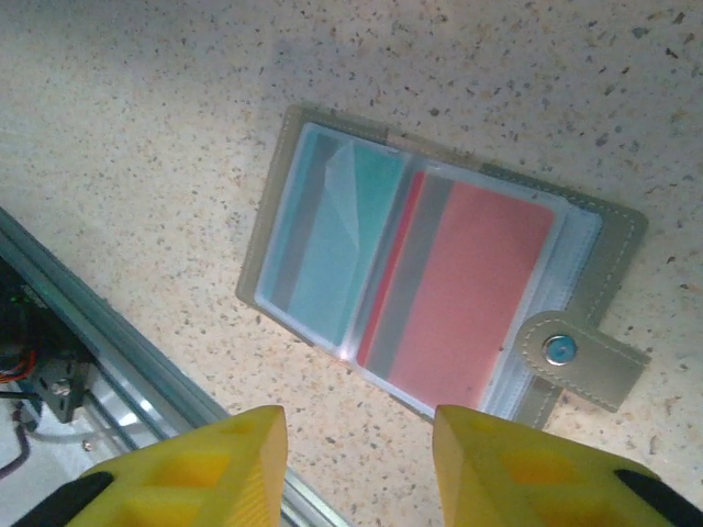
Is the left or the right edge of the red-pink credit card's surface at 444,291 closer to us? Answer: right
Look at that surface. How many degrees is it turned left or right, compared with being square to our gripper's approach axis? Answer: left by 32 deg
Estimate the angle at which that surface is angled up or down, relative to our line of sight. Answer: down by 7 deg
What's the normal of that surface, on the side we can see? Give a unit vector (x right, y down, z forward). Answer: (-0.52, 0.06, -0.85)
